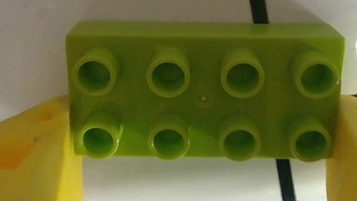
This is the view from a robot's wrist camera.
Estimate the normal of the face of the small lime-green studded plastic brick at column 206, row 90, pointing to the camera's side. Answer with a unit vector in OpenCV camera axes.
[-0.05, 0.43, -0.90]
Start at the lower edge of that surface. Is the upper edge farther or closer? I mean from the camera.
closer
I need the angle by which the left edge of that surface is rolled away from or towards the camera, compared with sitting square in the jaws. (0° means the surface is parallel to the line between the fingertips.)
0 deg
